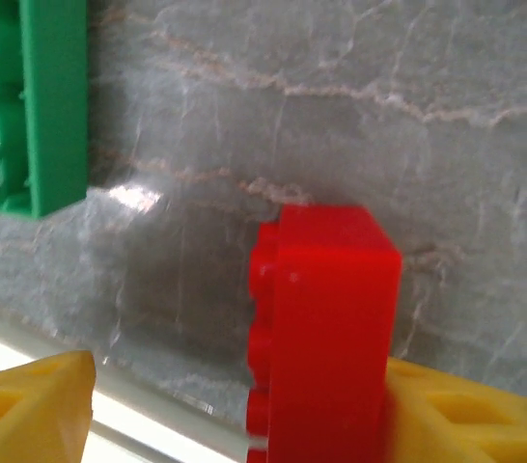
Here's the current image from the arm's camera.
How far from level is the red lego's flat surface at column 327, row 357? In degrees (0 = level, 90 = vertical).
3 deg
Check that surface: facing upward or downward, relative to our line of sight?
Down
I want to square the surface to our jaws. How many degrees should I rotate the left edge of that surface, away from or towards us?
Turn it 8 deg towards us
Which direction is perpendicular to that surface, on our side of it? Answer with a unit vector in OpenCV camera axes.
x=-0.03, y=0.32, z=-0.95
